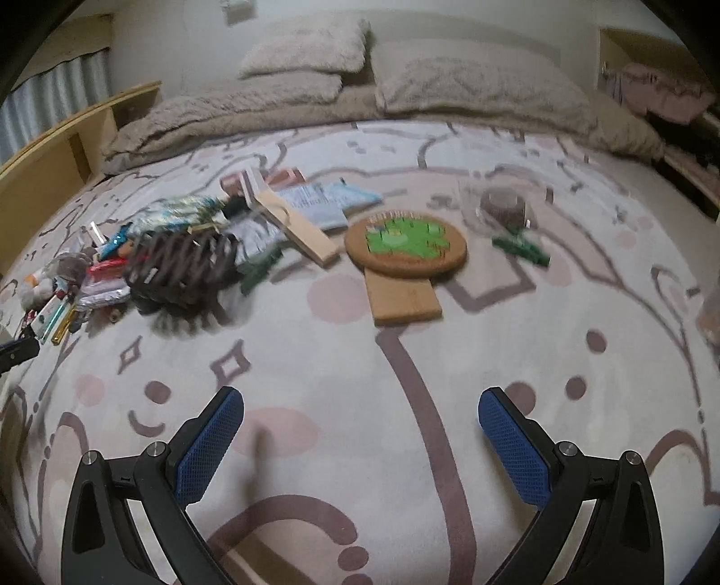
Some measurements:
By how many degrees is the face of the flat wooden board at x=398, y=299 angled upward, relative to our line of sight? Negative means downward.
46
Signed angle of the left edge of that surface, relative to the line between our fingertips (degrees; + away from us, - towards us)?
3
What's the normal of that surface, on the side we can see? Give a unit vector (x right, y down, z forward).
[-0.06, -0.74, -0.67]
